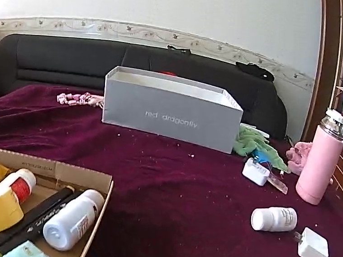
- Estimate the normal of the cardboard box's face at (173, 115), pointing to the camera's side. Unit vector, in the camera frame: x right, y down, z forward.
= [0.01, 0.35, -0.94]
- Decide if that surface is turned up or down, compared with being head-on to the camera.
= down
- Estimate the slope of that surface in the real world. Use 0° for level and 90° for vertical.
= 89°
